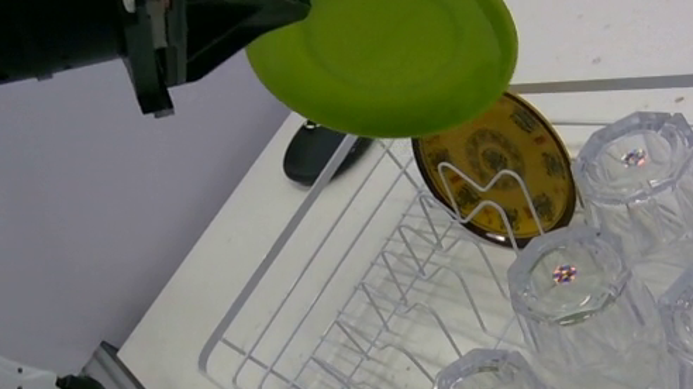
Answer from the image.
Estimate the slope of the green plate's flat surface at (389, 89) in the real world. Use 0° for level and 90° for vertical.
81°
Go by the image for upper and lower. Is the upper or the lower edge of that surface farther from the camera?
Lower
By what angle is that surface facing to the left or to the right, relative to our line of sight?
6° left
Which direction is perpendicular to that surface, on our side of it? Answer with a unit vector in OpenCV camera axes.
x=-0.15, y=0.57, z=-0.81
